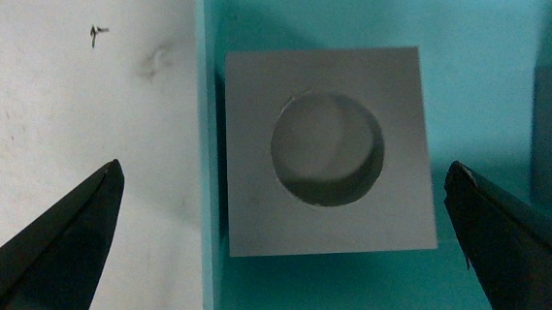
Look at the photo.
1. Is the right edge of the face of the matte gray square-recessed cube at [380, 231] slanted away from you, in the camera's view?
Yes.
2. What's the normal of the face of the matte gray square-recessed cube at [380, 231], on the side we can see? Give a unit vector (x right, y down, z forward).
x=0.11, y=0.04, z=-0.99
